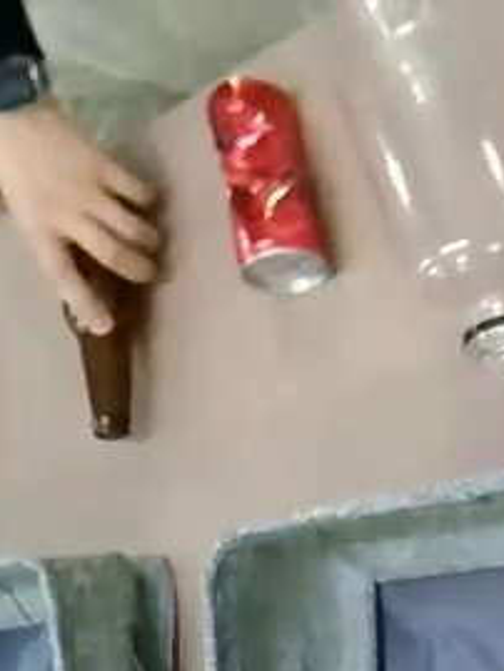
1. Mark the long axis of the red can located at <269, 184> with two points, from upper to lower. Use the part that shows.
<244, 77> and <290, 292>
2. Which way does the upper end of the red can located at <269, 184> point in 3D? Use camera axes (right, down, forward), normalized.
[-0.11, -0.93, 0.34]
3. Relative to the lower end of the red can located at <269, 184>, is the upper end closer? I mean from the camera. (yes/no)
no
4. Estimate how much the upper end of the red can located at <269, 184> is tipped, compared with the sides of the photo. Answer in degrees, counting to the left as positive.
12
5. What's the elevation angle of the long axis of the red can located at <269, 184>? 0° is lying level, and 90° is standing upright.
2 deg
